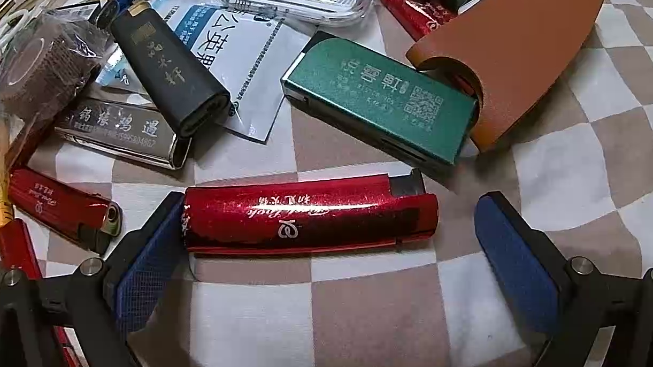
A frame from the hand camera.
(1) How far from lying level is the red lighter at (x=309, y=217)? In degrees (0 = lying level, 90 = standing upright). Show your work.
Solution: Ends: right (x=436, y=198); left (x=182, y=224)
Axis, left to right (right, down, forward): [0.99, -0.12, -0.07]
Up: [-0.10, -0.33, -0.94]
Result: 1°
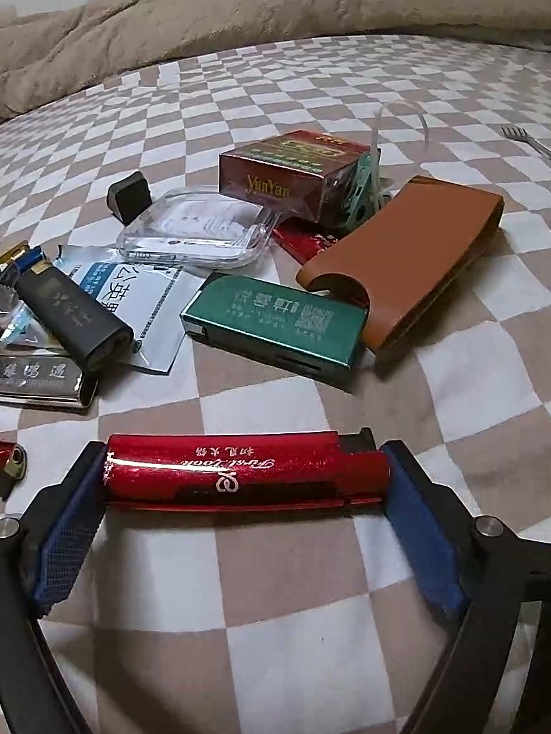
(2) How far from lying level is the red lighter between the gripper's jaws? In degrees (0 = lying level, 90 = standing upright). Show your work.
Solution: Ends: left (x=104, y=472); right (x=389, y=466)
Axis, right to left (right, down, forward): [-1.00, 0.04, -0.02]
Up: [-0.12, -0.60, -0.79]
Result: 6°
